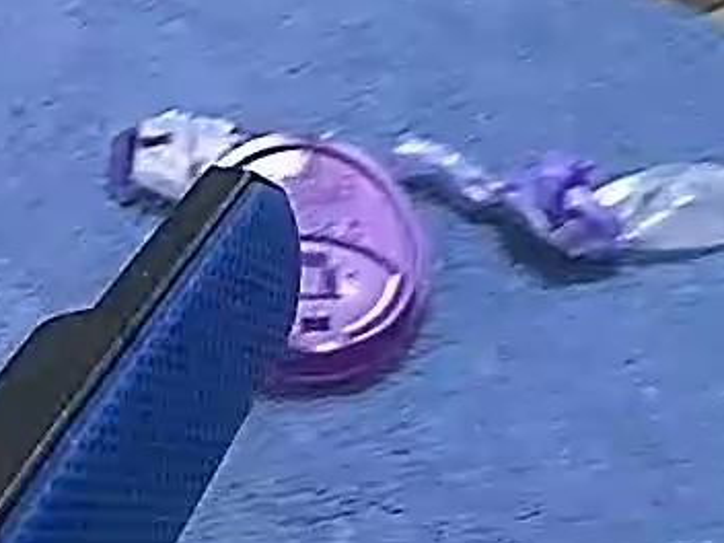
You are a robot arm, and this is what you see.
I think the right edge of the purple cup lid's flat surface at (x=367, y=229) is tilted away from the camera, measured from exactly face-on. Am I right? yes
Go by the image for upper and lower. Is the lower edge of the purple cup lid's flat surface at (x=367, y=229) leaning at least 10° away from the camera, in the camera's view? no
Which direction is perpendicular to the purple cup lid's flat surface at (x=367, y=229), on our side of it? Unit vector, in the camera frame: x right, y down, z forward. (0.18, -0.34, -0.92)
